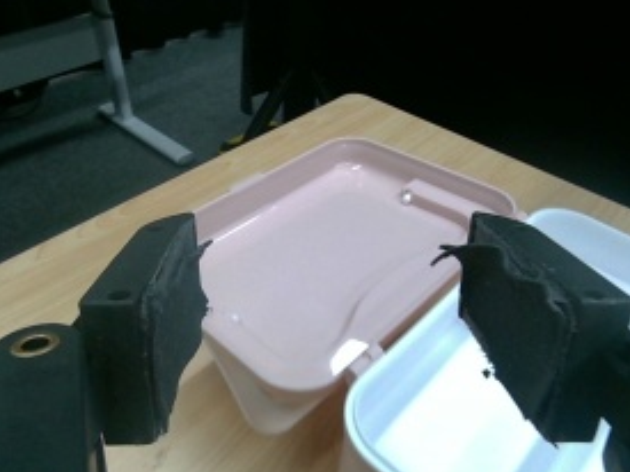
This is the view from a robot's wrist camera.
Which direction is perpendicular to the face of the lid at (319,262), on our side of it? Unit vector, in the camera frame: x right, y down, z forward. [-0.03, -0.80, -0.60]
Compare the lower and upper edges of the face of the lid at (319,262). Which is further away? Upper.
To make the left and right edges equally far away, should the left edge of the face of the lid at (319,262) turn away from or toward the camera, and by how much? Turn it 2° toward the camera.
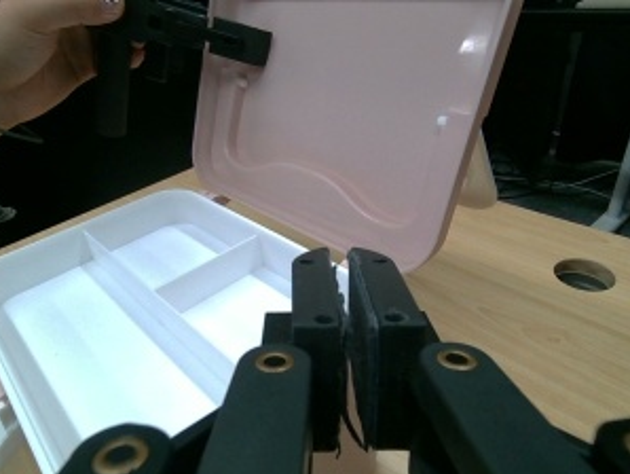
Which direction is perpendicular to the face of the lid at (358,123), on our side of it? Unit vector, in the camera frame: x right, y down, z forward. [-0.68, 0.08, -0.73]
